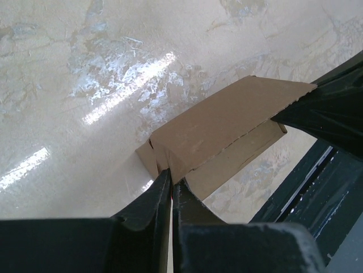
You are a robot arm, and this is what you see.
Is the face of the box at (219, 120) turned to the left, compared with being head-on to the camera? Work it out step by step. Normal (right, down, forward): (-0.28, -0.82, -0.50)
Result: Yes.
